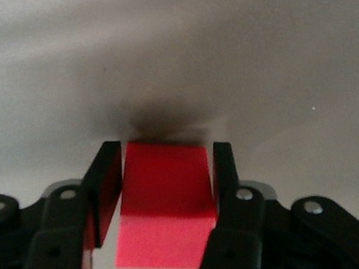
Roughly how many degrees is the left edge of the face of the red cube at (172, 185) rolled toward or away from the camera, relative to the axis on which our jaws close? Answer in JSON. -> {"direction": "toward", "degrees": 6}
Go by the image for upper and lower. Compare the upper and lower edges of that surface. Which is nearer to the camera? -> lower
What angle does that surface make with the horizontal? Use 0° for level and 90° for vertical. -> 89 degrees
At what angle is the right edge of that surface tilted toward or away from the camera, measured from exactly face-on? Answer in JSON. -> {"direction": "away", "degrees": 4}
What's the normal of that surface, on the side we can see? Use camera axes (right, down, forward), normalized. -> (0.07, -0.68, -0.73)
